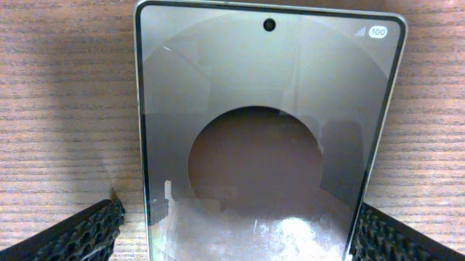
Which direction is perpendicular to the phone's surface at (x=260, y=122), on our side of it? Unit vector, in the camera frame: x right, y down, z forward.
[-0.02, 0.31, -0.95]

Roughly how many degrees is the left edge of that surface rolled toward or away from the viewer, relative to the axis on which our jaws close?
0°

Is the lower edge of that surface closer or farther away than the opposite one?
farther away

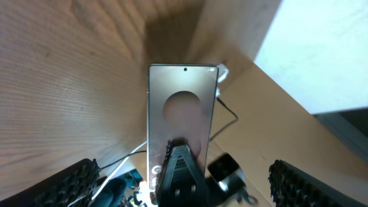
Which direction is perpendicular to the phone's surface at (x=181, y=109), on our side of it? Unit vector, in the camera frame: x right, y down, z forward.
[0.29, 0.39, -0.87]

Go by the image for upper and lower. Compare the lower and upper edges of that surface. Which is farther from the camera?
lower

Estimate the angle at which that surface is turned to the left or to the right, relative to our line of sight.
18° right

